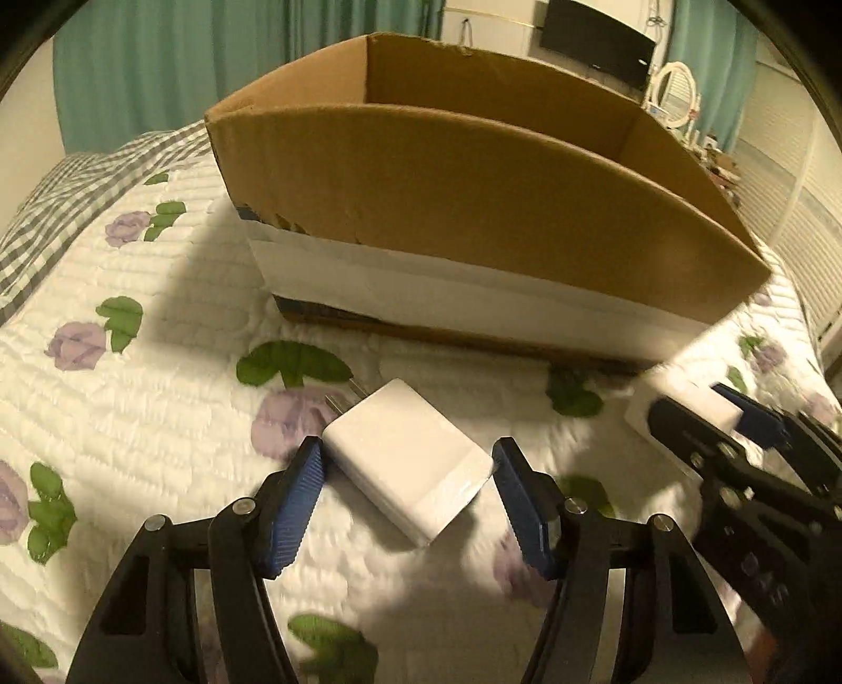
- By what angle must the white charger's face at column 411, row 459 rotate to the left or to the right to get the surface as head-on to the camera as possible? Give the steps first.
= Normal (right, down, forward): x=0.10, y=-0.64, z=-0.76
Result: turn it left by 5 degrees
